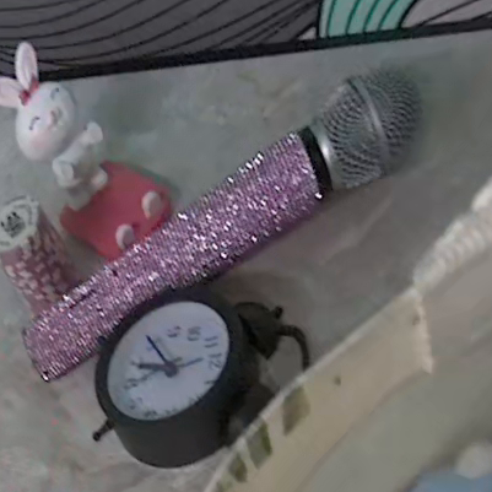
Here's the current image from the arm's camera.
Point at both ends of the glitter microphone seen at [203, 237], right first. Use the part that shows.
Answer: [418, 97] and [28, 351]
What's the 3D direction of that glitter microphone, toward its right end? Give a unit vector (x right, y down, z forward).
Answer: [0.89, -0.45, 0.06]
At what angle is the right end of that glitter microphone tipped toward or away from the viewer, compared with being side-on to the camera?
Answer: 2 degrees away
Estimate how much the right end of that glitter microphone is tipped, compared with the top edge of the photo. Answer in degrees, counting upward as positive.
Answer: 33
